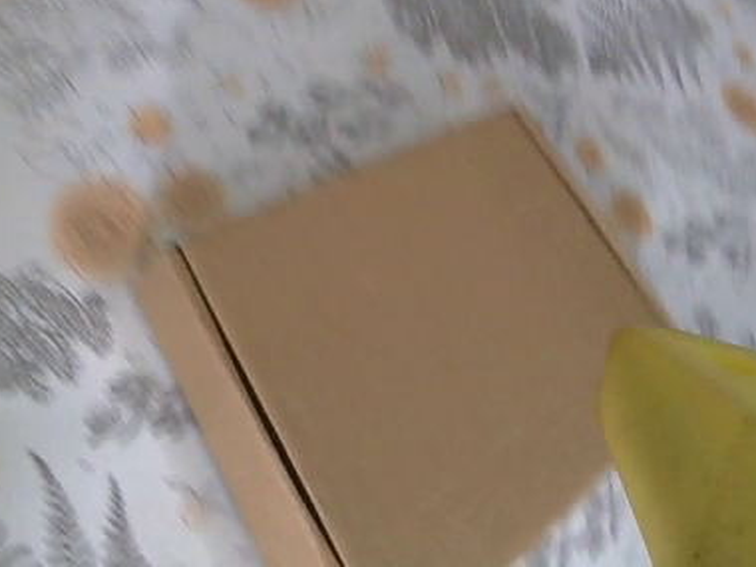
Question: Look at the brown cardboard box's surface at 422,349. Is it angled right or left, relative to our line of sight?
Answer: Right

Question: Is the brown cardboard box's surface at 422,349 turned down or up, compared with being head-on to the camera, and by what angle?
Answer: 20 degrees up

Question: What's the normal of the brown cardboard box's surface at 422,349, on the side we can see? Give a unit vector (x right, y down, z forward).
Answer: [0.54, -0.33, -0.77]

